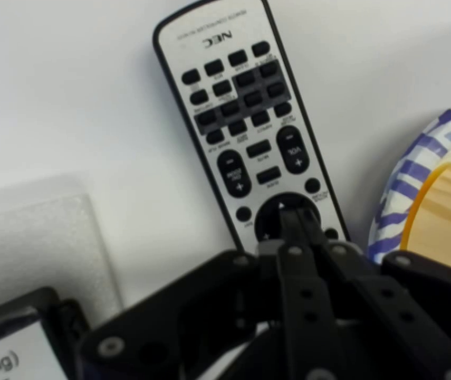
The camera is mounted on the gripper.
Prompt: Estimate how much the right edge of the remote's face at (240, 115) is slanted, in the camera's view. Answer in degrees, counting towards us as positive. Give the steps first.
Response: Normal (right, down, forward): (0.10, 0.18, -0.98)
Result: -8

